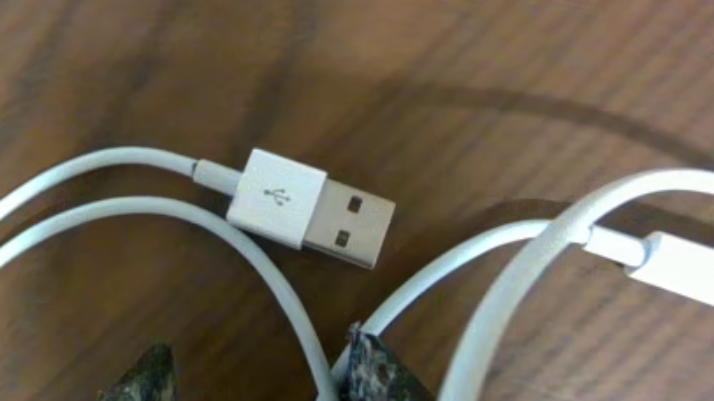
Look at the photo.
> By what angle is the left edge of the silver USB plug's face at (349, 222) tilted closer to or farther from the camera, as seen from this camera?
4° closer to the camera
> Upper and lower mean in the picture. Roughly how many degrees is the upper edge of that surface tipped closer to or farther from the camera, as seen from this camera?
3° farther from the camera
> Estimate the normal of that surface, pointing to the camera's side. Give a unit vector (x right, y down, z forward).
(0.08, -0.08, -0.99)
